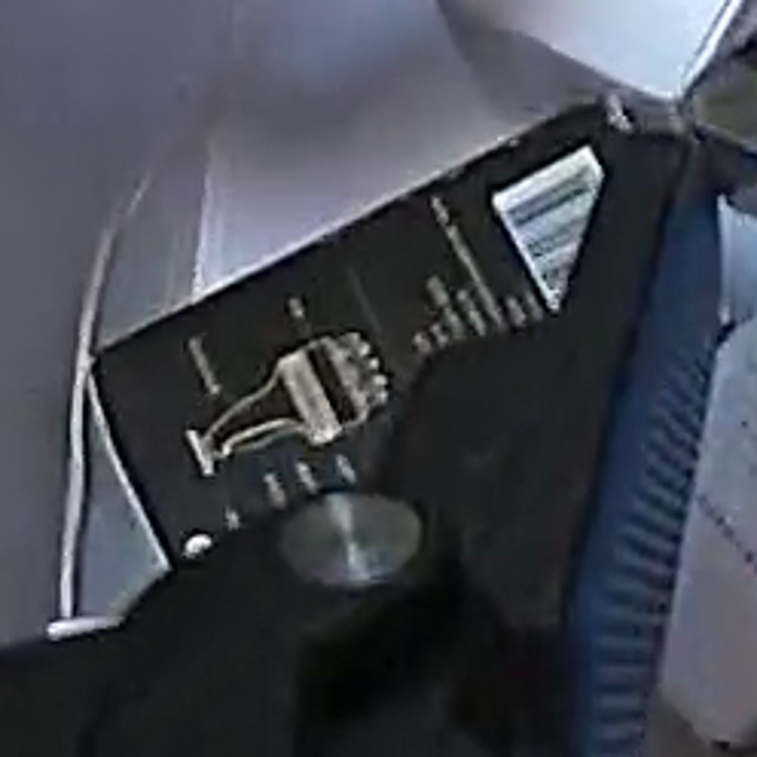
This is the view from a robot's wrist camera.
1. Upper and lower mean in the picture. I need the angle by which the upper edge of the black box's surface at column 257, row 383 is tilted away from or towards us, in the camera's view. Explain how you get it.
Normal (right, down, forward): [-0.40, -0.30, -0.87]
Result: 20° away
